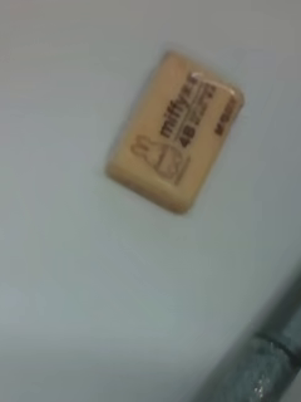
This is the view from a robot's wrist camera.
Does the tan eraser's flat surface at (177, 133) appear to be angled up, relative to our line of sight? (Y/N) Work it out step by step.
Normal (right, down, forward): [0.20, -0.24, -0.95]
Result: Y
